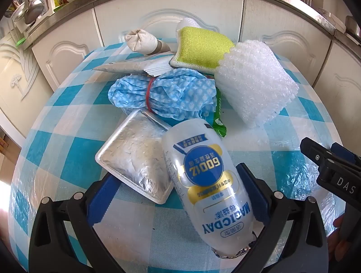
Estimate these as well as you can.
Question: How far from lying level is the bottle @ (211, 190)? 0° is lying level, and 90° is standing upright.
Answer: 13 degrees

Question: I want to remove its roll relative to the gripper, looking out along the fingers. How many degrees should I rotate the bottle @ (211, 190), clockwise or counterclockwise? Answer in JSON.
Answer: {"turn": "CW", "degrees": 28}

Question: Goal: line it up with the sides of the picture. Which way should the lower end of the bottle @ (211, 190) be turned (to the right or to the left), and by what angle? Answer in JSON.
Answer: {"turn": "left", "degrees": 25}

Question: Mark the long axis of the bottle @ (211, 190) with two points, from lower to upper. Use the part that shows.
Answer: (240, 254) and (180, 123)

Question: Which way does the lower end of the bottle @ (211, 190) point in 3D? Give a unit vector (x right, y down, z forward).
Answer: (0.39, 0.87, -0.29)

